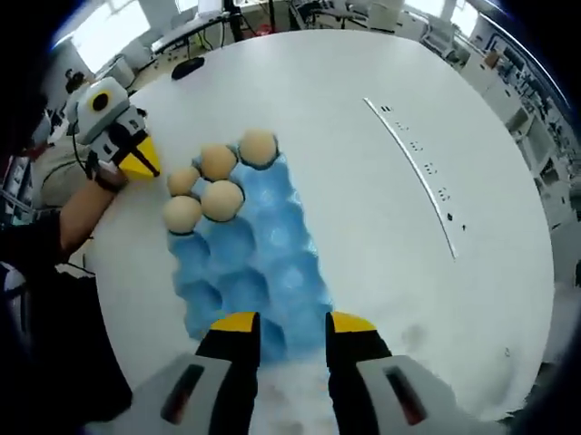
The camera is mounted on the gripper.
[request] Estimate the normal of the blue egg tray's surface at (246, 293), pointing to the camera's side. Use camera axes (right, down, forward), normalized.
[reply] x=-0.05, y=-0.31, z=-0.95
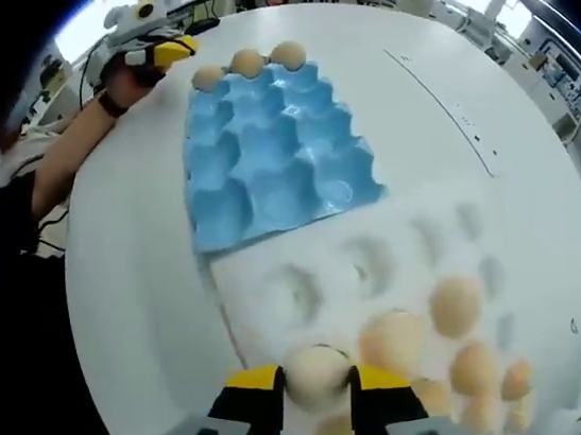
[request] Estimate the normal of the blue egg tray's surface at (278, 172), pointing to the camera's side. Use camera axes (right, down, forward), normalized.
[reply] x=-0.05, y=-0.38, z=-0.92
